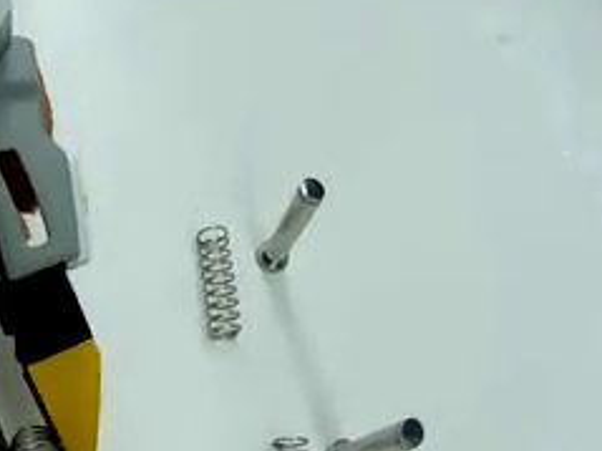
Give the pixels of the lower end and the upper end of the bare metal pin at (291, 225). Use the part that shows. (263, 269) and (317, 181)
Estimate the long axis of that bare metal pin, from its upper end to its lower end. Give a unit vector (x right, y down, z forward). (-0.34, 0.52, 0.78)
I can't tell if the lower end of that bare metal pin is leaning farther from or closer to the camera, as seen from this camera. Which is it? Farther
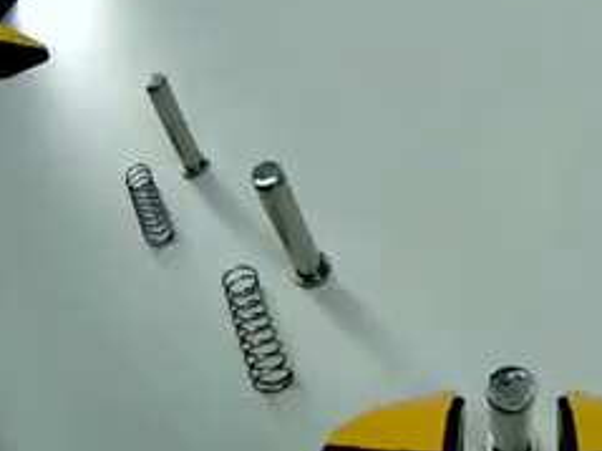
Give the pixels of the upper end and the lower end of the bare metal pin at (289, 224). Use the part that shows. (261, 163) and (319, 284)
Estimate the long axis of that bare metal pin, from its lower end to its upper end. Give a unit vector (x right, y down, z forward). (-0.28, -0.62, -0.73)
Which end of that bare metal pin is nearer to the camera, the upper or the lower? Upper
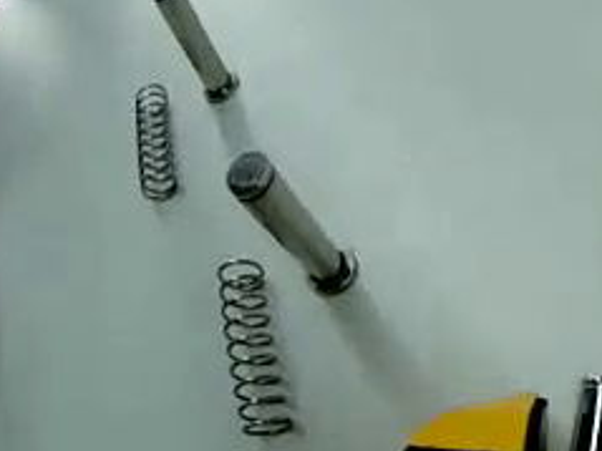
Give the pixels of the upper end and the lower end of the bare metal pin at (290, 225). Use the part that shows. (236, 158) and (348, 288)
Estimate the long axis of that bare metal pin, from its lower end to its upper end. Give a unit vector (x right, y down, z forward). (-0.38, -0.44, -0.81)
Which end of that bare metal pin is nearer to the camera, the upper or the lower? Upper
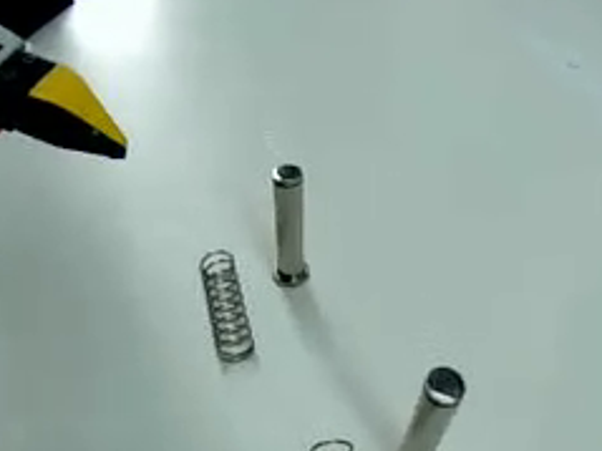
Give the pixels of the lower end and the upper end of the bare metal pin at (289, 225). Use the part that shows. (292, 286) and (287, 164)
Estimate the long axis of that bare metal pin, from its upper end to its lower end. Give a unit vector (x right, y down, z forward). (0.02, 0.74, 0.68)
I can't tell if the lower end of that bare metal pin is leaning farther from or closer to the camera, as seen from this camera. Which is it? Farther
